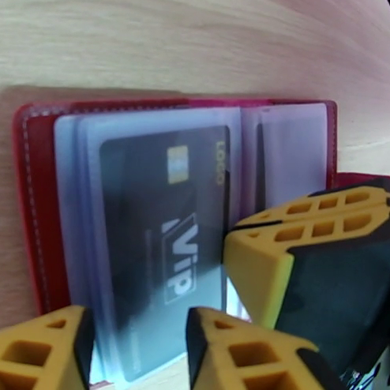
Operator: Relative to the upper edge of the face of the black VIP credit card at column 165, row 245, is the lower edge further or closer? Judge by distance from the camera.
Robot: Further
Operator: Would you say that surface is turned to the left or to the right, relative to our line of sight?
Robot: Right
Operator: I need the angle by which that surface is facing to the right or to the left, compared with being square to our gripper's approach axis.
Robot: 35° right
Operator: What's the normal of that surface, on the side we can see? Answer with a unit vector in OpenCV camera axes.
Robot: (0.69, 0.17, -0.70)
